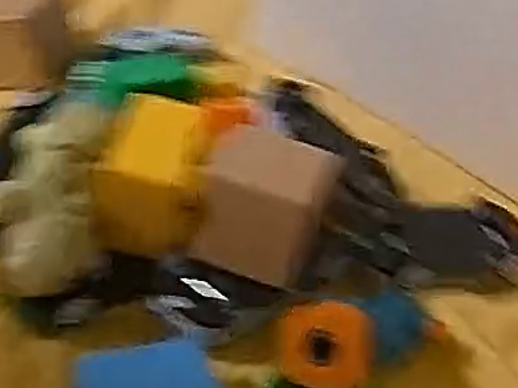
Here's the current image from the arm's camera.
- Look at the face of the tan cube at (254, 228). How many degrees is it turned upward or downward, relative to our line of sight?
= down by 29°
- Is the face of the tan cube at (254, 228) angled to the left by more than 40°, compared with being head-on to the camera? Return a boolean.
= false
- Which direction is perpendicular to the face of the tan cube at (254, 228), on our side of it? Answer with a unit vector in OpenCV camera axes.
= (-0.29, 0.43, -0.85)
